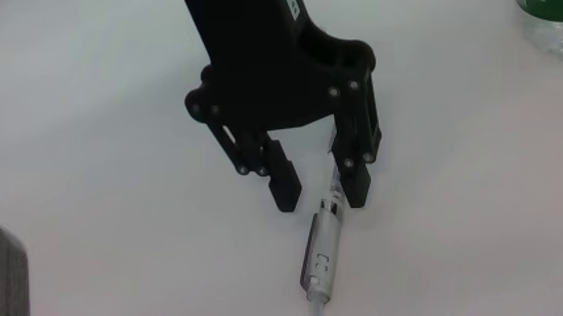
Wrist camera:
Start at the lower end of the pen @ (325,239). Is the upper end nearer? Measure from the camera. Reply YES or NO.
NO
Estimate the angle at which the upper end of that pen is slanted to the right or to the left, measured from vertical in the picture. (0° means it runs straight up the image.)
12 degrees to the right
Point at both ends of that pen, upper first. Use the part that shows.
(340,168) and (310,314)
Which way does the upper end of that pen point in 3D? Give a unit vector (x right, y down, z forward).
[0.22, -0.75, 0.62]
